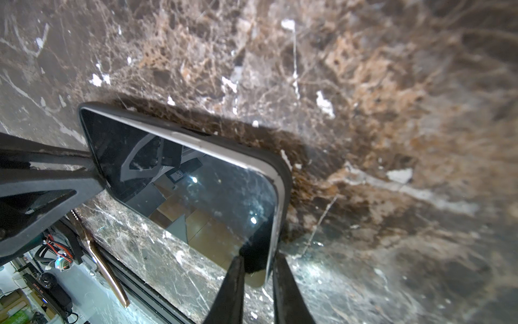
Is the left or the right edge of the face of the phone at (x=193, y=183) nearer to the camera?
Right

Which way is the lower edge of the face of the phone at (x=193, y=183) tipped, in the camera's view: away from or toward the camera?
Away

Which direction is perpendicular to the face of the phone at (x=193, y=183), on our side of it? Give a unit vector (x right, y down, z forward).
(-0.43, 0.40, -0.81)

